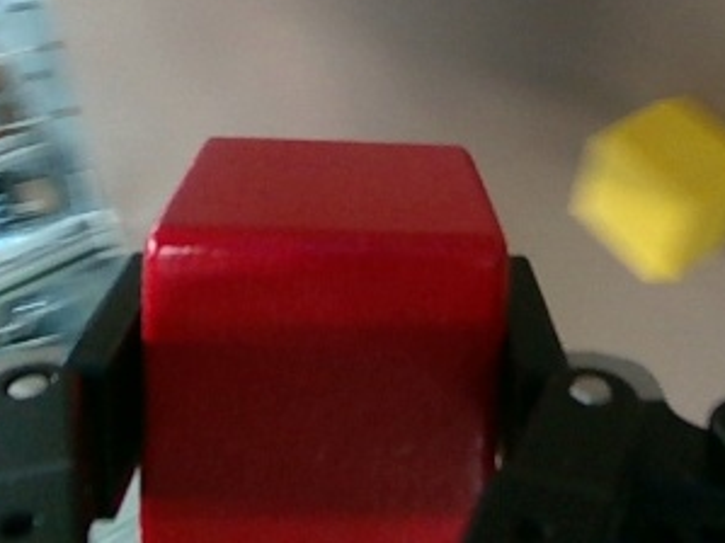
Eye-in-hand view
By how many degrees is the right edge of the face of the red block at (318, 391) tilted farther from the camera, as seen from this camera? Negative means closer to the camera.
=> -3
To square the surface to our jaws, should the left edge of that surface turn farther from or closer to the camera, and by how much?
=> Turn it 1° farther from the camera.
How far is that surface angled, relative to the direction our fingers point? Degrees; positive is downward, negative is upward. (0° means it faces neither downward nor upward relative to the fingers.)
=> -2
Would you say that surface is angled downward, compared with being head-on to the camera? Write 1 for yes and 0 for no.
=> 1
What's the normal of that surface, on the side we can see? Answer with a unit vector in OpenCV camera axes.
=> (0.00, 0.39, -0.92)
